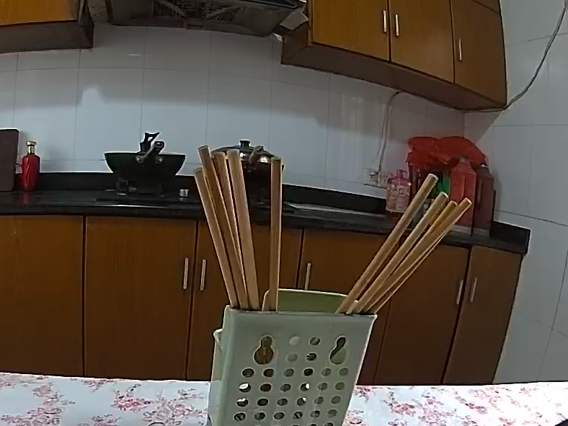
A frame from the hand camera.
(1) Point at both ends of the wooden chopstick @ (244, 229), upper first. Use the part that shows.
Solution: (232, 149) and (254, 310)
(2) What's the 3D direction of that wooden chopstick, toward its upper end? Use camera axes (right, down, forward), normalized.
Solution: (-0.06, -0.87, -0.48)
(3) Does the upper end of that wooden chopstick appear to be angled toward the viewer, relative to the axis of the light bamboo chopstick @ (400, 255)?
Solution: Yes.
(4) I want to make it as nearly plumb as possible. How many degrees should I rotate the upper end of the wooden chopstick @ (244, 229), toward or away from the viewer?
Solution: Turn it 26 deg away from the viewer.
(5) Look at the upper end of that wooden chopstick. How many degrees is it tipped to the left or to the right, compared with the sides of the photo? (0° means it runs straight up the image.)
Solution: 8 deg to the left.
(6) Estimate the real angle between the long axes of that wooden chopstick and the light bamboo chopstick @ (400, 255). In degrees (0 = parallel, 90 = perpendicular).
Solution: 37 deg.
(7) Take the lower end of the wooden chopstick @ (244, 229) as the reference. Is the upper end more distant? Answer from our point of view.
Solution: No.
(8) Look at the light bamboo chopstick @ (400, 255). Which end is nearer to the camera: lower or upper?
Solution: The upper end.
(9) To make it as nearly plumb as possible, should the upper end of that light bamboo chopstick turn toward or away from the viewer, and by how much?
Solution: Turn it 5 deg away from the viewer.
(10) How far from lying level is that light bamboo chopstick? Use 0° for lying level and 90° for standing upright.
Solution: 61 deg.
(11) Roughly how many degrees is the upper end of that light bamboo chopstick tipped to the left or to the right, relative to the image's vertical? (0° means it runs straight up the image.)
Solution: 38 deg to the right.
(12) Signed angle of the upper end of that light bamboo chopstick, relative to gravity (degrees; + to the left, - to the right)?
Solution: -28
